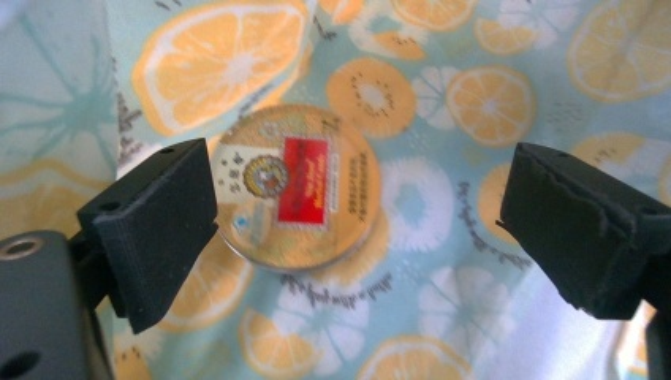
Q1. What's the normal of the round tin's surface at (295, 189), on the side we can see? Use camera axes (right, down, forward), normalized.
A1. (0.13, -0.34, -0.93)

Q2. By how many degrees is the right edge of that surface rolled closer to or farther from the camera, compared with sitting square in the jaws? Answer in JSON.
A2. {"direction": "farther", "degrees": 7}

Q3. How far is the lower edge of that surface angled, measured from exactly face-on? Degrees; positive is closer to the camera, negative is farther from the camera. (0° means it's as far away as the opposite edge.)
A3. 20

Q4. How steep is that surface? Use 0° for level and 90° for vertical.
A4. 1 degree.

